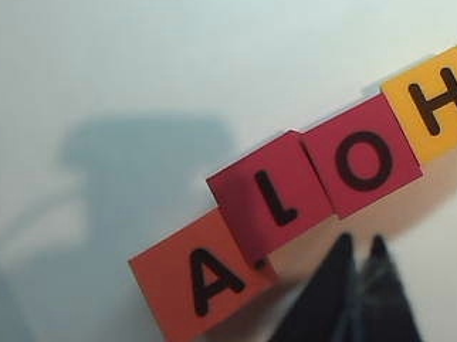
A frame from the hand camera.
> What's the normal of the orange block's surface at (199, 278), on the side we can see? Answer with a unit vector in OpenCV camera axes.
[-0.23, -0.01, -0.97]
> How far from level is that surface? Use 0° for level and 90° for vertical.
1°
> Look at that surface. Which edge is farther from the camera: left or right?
left
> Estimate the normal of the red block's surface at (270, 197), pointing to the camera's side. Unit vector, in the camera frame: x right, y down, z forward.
[-0.23, -0.01, -0.97]
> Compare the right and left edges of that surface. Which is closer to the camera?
right
